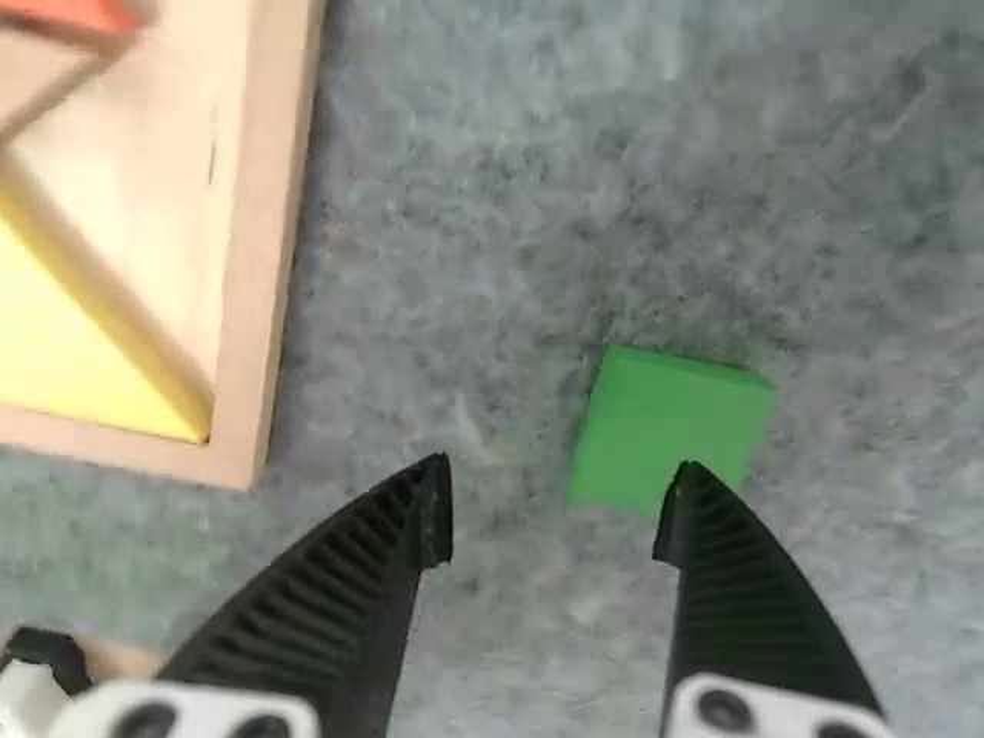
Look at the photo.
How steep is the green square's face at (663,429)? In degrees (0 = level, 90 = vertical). 3°
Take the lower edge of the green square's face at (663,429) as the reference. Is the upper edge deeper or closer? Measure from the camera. closer
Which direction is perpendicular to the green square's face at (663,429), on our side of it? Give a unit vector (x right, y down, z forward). x=-0.06, y=0.41, z=-0.91
